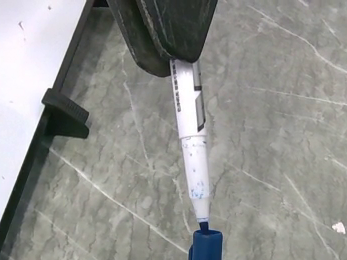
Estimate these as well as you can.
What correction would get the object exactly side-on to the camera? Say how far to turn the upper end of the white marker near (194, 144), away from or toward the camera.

turn it 2° toward the camera

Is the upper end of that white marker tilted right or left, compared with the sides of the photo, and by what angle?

7° left

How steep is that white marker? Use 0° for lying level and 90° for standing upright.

39°

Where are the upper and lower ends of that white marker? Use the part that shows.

(183, 59) and (203, 223)

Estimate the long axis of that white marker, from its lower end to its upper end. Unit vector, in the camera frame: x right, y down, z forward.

x=-0.12, y=-0.99, z=0.07

